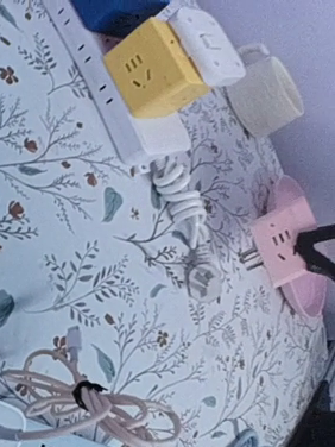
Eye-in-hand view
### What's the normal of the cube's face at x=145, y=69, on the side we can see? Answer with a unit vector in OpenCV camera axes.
(-0.52, 0.24, -0.82)

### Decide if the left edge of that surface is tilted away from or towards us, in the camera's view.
Away.

